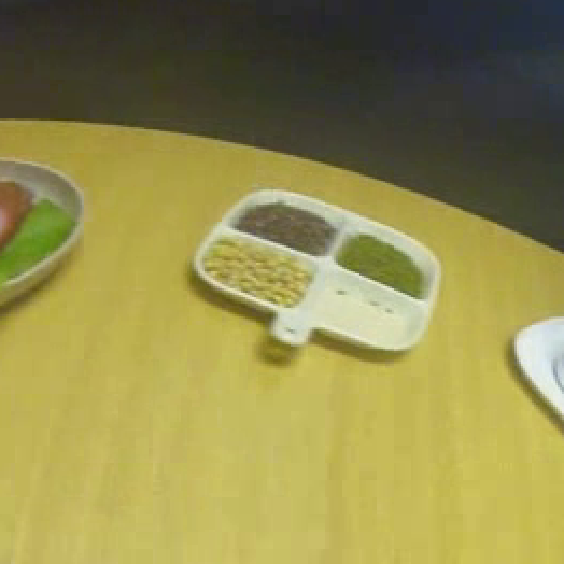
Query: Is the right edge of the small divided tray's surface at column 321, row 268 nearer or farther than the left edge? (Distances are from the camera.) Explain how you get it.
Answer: Normal (right, down, forward): x=0.38, y=-0.72, z=-0.58
Result: farther
